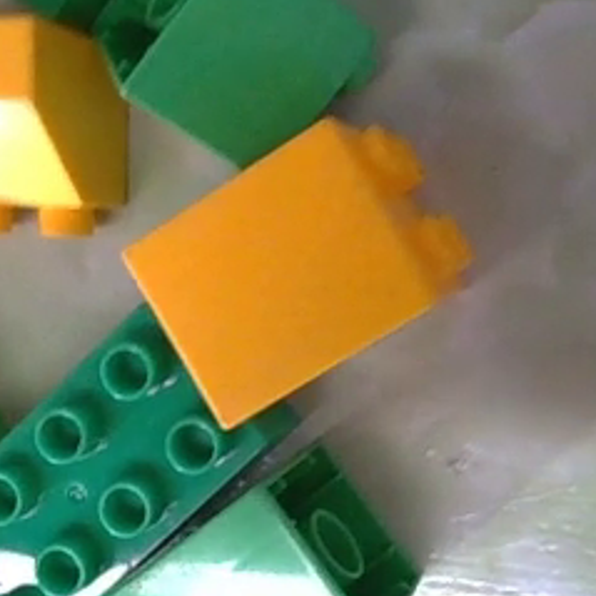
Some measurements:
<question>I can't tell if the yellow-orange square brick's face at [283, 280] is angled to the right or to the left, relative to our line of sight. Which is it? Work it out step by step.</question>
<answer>Normal (right, down, forward): (-0.29, 0.07, -0.95)
Result: Left</answer>
